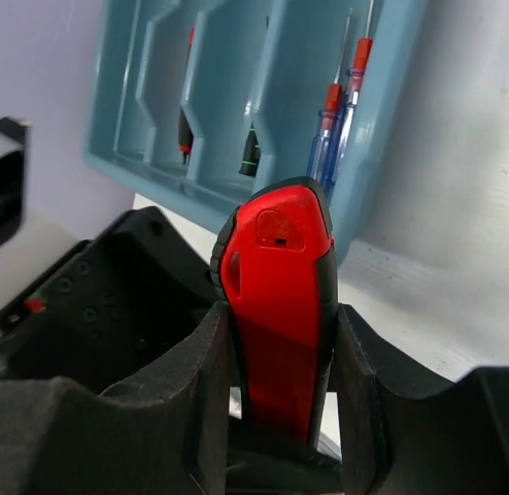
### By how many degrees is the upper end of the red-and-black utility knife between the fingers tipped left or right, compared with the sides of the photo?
4 deg left.

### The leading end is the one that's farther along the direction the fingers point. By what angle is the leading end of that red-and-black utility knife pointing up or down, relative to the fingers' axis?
65 deg up.

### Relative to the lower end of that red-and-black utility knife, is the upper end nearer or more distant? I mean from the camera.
Nearer.

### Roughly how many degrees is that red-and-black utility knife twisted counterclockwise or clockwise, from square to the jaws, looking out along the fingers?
3 deg counterclockwise.

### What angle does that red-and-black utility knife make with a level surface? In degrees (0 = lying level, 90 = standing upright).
21 deg.

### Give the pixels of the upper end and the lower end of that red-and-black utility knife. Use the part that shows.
271,179 and 290,446

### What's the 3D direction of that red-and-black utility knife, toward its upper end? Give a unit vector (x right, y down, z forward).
x=-0.08, y=-0.92, z=-0.39

